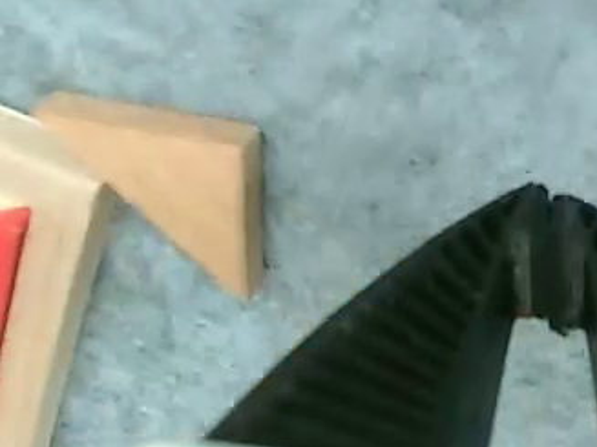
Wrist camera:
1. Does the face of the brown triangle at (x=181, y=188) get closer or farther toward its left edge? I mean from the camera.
farther
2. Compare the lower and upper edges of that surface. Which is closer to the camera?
the upper edge
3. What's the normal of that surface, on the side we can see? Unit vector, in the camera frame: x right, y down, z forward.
[-0.35, 0.60, -0.72]
